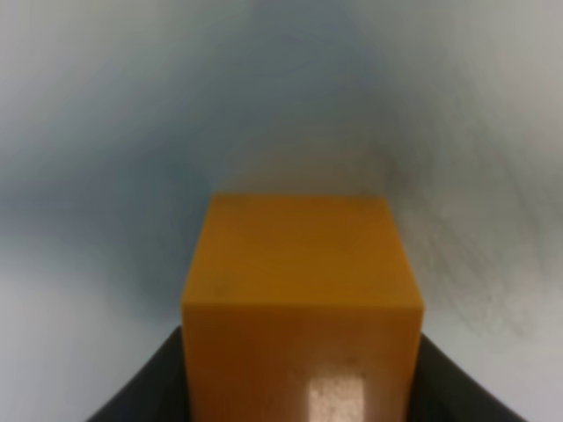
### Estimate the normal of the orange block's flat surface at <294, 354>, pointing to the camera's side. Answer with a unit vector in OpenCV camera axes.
x=0.02, y=0.33, z=-0.94

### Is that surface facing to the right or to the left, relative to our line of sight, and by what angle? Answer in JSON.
{"direction": "right", "degrees": 3}

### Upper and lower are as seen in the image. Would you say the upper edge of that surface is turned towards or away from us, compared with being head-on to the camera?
Towards.

